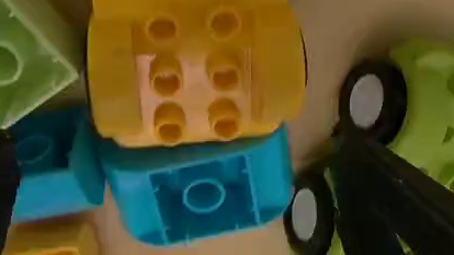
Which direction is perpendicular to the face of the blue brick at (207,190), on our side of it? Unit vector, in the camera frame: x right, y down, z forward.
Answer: x=0.15, y=0.59, z=-0.79
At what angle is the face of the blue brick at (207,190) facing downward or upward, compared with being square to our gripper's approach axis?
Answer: up by 7 degrees
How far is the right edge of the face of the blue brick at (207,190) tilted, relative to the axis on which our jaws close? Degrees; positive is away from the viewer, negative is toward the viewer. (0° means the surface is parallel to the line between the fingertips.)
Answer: 3
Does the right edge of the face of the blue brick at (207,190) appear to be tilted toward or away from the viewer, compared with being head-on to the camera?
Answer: away
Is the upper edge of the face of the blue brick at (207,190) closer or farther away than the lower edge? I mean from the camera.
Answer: closer
